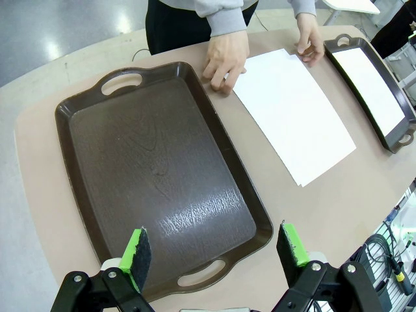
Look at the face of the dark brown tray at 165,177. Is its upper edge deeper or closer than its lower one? deeper
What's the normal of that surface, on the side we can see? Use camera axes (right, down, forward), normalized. x=0.18, y=-0.30, z=-0.94
